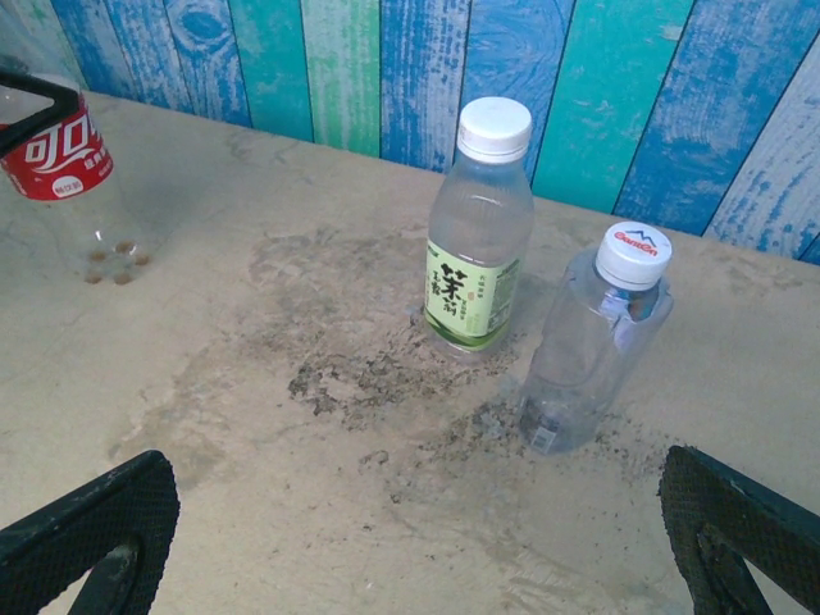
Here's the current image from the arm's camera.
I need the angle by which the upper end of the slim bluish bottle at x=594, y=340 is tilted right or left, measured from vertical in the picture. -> 24° right
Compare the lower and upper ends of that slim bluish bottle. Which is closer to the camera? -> upper
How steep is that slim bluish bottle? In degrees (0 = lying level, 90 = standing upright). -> 84°
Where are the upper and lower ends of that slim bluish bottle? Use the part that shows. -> x=646, y=224 and x=542, y=453
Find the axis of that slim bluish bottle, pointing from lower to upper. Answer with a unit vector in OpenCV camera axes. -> (0.06, -0.72, -0.69)
